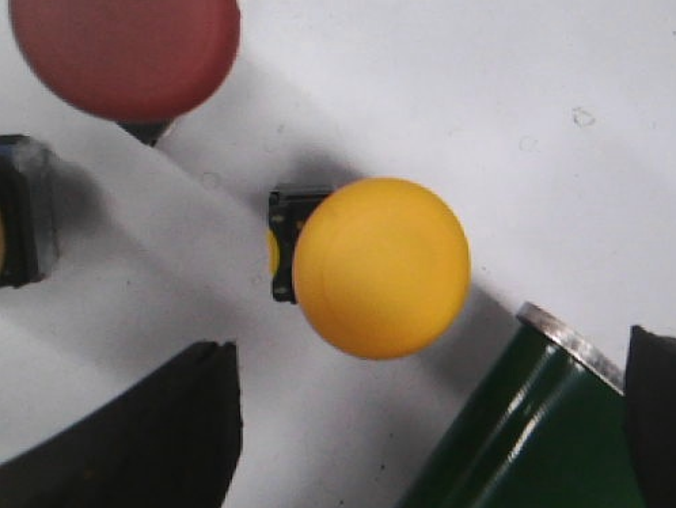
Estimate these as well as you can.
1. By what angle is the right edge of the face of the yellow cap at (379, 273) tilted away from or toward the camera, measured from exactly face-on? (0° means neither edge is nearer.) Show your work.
Normal (right, down, forward): x=0.16, y=0.09, z=-0.98
Result: 13 degrees away from the camera
